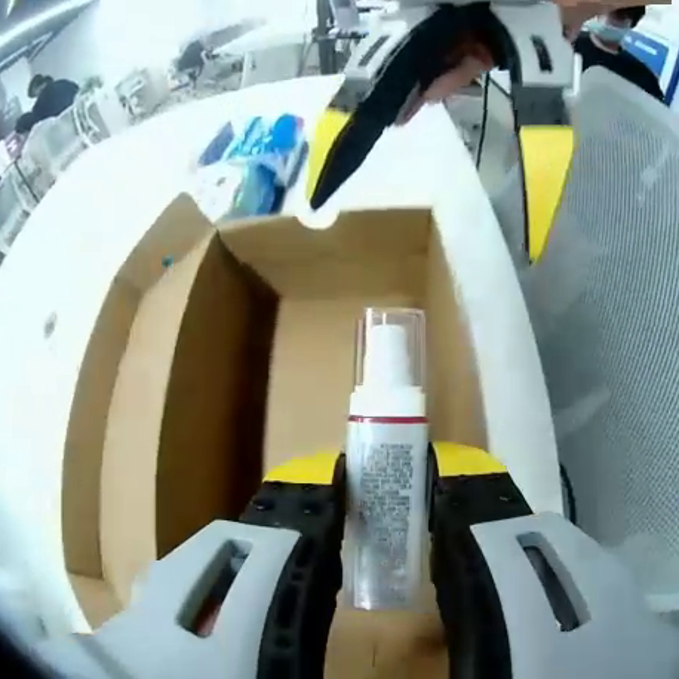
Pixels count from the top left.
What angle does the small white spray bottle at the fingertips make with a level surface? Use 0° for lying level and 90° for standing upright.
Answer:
4 degrees
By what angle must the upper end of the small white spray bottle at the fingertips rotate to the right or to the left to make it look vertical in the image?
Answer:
turn it 2 degrees to the left
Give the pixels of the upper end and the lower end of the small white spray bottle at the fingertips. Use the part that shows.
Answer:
(391, 309) and (381, 609)
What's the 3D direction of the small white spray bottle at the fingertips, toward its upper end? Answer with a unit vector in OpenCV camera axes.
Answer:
[0.08, -0.93, 0.36]
